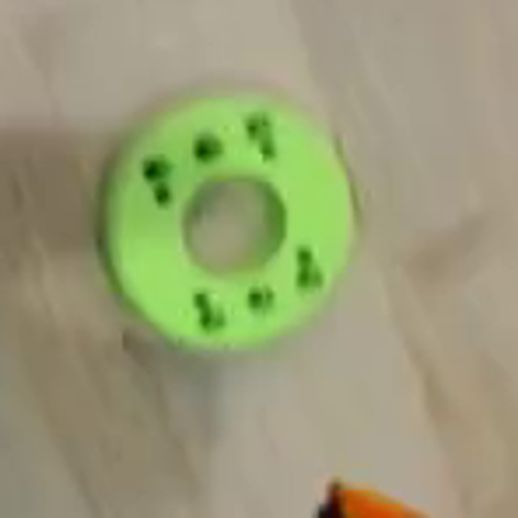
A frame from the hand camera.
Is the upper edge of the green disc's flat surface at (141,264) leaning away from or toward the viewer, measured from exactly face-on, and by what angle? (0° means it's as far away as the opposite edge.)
4° toward
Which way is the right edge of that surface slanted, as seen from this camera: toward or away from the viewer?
away
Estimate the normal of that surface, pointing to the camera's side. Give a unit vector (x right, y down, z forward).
[0.34, 0.07, -0.94]
